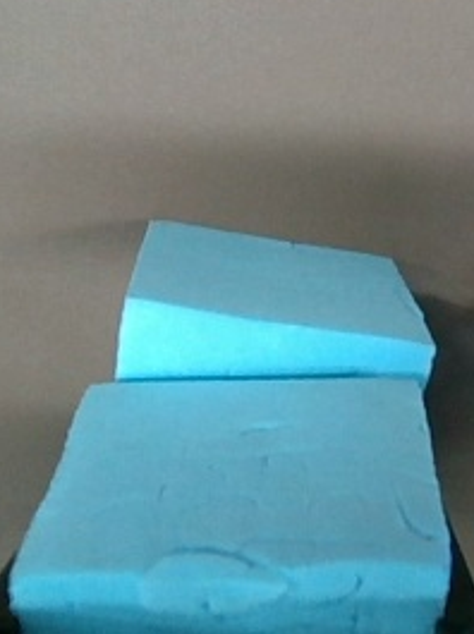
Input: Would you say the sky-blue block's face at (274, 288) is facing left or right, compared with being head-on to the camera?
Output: Right
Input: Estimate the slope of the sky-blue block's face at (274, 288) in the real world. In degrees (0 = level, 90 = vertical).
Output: 89 degrees
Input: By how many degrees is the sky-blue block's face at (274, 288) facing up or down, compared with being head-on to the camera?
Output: Up by 72 degrees
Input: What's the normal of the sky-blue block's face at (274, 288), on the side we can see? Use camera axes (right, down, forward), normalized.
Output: x=0.15, y=-0.93, z=-0.34
